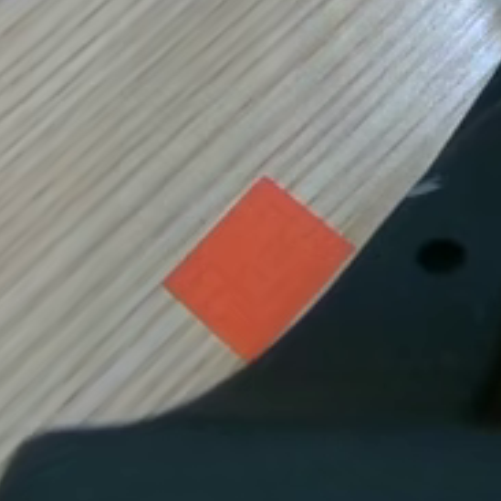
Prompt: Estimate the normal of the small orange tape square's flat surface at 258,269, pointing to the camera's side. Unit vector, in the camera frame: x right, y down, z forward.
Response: [-0.42, -0.31, -0.85]

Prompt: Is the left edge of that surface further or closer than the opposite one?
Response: Further.

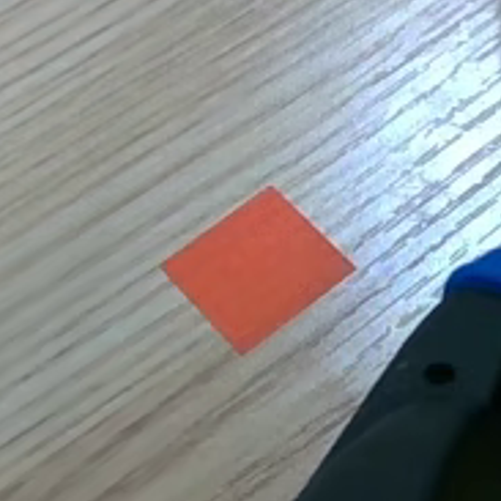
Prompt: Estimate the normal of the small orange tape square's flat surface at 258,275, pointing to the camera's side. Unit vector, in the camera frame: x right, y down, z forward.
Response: [-0.24, -0.46, -0.85]

